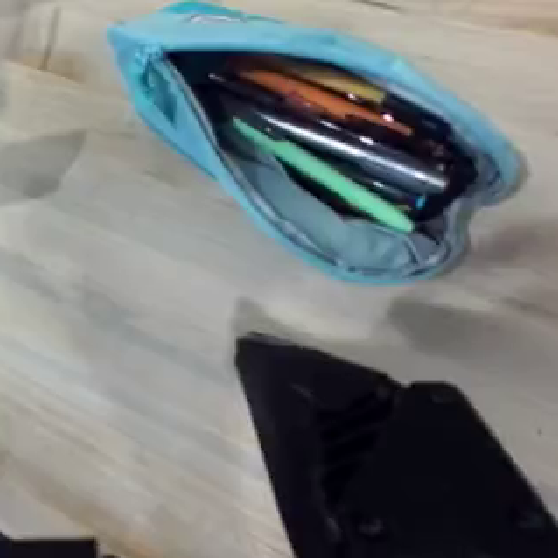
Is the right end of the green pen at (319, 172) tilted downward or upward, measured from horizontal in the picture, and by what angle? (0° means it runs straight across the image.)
31 degrees down
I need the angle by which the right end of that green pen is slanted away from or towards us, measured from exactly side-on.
9 degrees towards
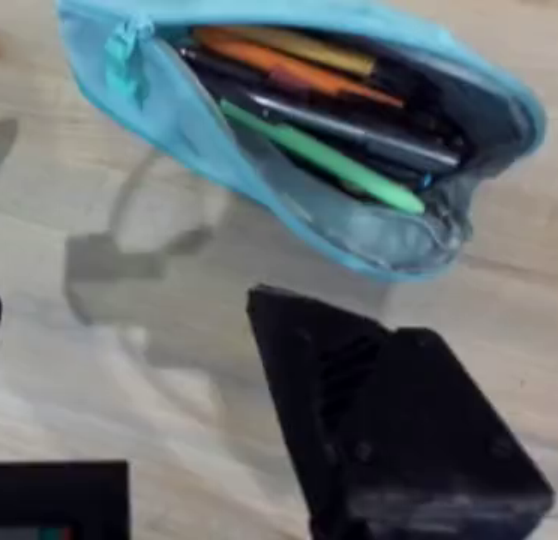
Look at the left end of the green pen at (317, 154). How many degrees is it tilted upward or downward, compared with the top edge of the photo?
28 degrees up
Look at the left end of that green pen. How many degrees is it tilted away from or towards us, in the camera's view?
10 degrees towards
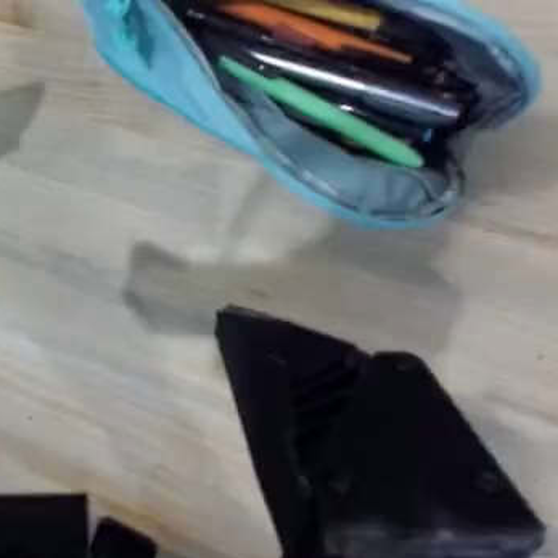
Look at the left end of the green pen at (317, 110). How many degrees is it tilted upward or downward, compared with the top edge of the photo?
28 degrees up
